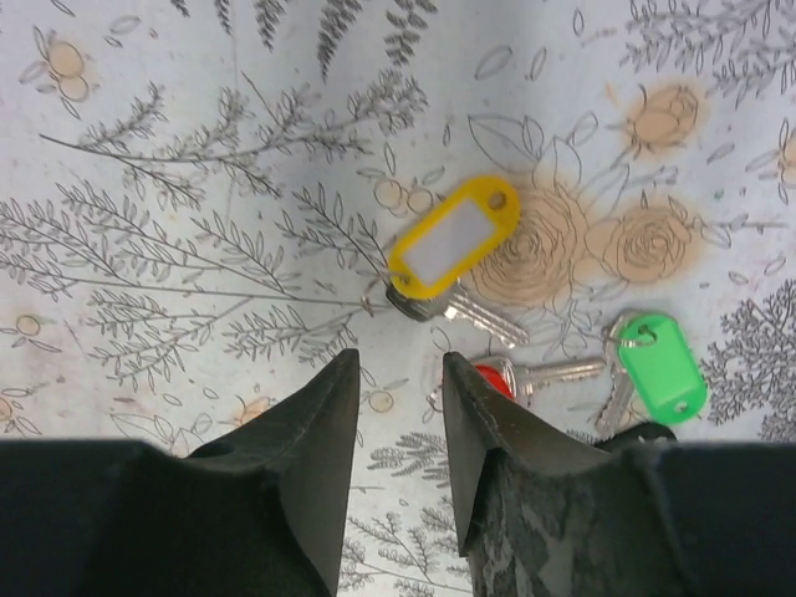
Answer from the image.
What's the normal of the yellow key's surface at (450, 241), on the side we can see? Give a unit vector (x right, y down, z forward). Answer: x=-0.06, y=0.25, z=-0.97
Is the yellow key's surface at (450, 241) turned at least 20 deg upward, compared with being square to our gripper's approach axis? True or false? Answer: True
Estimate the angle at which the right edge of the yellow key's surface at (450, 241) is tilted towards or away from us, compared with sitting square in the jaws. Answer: 3 deg towards
